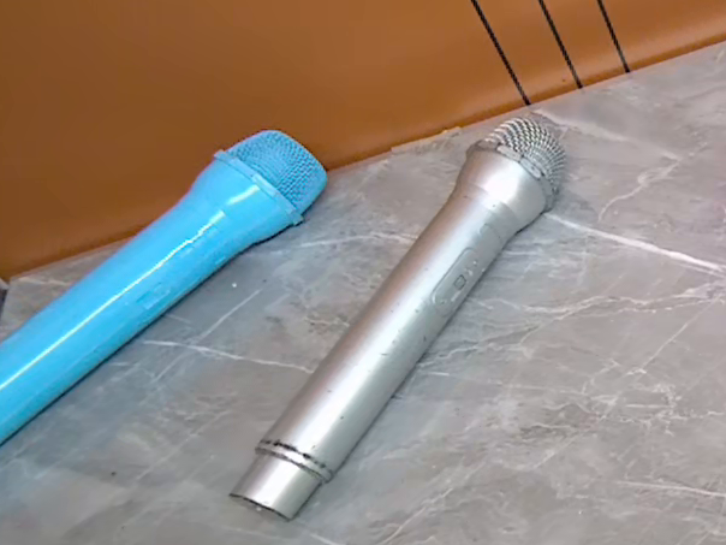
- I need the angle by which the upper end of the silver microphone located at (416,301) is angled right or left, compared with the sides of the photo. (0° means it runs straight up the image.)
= 36 degrees right
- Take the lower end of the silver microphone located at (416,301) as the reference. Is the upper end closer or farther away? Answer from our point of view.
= farther away
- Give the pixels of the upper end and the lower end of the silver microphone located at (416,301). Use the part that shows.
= (548,122) and (263,509)
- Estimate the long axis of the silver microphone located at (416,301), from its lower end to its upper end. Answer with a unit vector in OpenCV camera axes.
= x=0.54, y=-0.78, z=0.31
